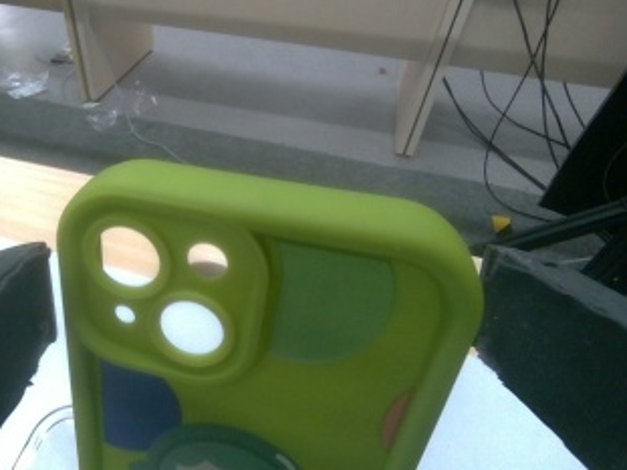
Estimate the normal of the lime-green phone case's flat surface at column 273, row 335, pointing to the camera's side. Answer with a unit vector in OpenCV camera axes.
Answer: x=0.00, y=0.43, z=-0.90
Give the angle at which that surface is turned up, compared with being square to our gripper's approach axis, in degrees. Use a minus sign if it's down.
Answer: -8
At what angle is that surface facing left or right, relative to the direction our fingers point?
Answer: 11 degrees left
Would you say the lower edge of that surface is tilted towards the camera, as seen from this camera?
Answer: no
